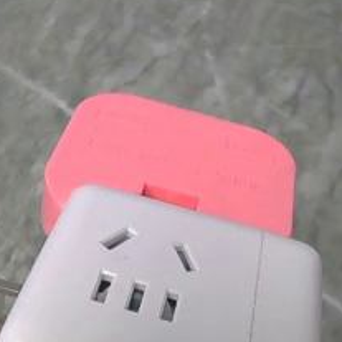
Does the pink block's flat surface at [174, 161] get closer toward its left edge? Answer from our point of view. yes
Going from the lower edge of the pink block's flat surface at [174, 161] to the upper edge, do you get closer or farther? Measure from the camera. farther
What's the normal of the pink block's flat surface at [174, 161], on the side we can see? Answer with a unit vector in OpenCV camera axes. x=0.18, y=-0.76, z=-0.62
